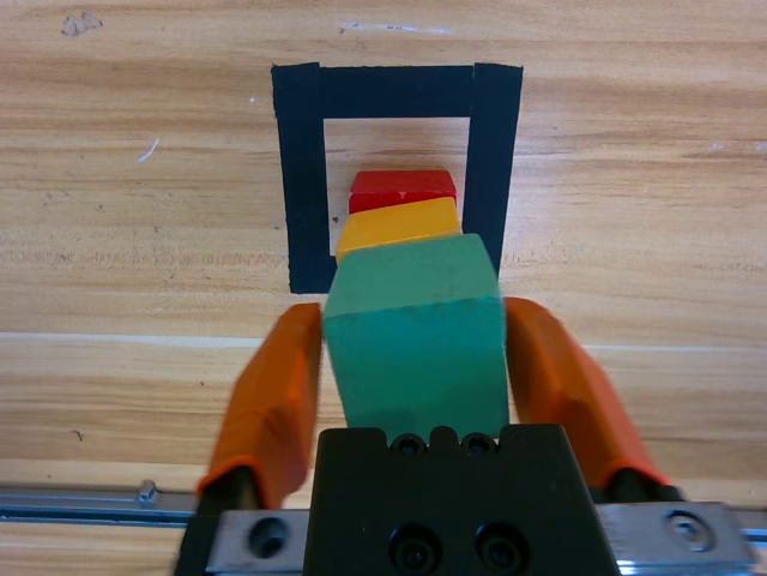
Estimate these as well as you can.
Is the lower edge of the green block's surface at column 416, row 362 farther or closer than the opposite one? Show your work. Normal (right, down, forward): [-0.03, 0.39, -0.92]
Result: farther
